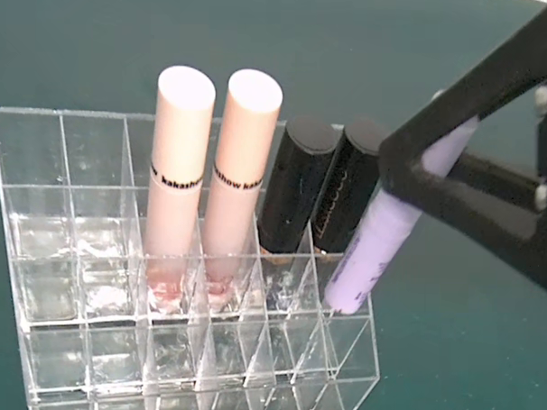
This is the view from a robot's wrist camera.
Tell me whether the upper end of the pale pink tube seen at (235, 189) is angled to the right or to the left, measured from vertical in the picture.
to the right
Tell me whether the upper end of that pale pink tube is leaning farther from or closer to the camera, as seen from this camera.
closer to the camera
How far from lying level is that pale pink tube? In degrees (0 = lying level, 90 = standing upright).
87 degrees
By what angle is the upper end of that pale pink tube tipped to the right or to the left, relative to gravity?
0 degrees
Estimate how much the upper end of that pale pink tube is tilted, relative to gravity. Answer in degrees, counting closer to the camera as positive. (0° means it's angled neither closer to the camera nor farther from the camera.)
-3
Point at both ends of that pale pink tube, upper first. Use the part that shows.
(260, 71) and (213, 292)
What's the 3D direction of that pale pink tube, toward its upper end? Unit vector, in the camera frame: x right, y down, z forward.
x=0.24, y=-0.75, z=-0.62
